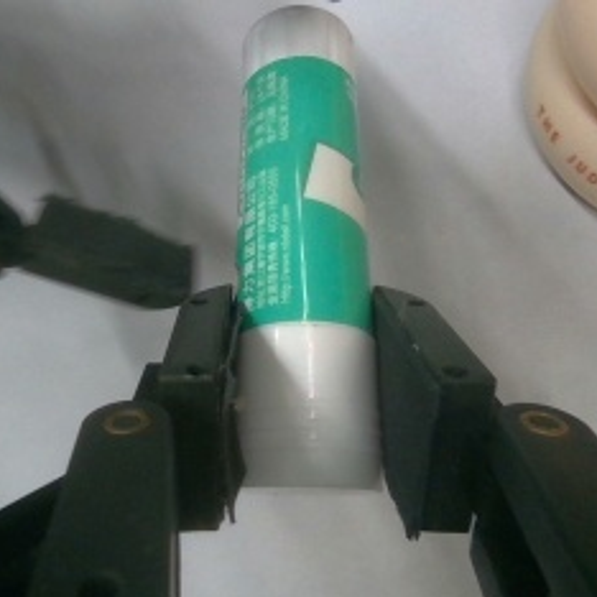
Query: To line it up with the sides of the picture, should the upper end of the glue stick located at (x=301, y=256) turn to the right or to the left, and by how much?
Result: Turn it 1° right.
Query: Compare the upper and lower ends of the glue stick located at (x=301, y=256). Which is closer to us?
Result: Lower.
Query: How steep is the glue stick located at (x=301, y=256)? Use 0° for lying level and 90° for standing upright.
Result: 3°.
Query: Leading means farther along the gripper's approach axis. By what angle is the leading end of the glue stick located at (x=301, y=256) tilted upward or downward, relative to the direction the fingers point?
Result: 53° up.
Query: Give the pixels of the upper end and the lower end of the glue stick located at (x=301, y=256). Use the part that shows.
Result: (x=295, y=7) and (x=306, y=488)
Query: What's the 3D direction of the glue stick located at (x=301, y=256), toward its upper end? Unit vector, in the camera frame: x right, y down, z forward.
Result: x=-0.02, y=-0.94, z=0.34
